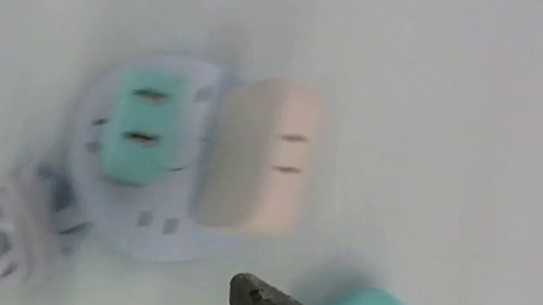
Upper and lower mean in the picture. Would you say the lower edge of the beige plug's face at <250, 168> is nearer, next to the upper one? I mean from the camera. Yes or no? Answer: yes
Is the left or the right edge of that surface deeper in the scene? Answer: the left edge
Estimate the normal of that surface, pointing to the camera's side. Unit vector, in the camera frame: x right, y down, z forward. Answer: (-0.76, -0.32, -0.56)
